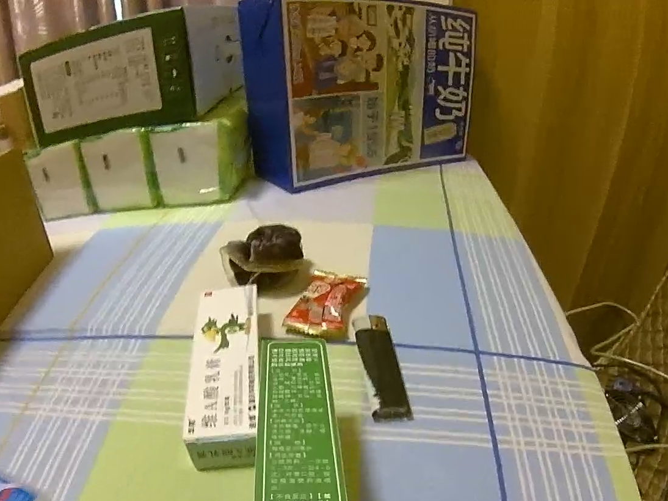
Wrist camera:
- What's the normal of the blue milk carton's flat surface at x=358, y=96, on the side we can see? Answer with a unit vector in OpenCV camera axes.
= (0.56, 0.40, -0.73)
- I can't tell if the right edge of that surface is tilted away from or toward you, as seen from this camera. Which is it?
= away
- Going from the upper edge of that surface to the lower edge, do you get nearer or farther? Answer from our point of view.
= farther
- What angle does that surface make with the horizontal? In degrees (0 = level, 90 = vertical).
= 89°
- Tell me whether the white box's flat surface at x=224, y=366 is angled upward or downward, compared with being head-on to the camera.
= up
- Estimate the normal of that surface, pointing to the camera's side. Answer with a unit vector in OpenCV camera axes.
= (0.01, -0.86, -0.50)
